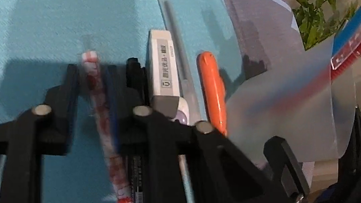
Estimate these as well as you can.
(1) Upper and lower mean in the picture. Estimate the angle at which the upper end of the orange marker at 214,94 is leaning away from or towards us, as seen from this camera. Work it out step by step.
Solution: Ends: upper 205,51; lower 221,137
Axis, lower to upper (right, down, forward): [-0.20, -0.98, -0.04]
Result: Towards us by 3°.
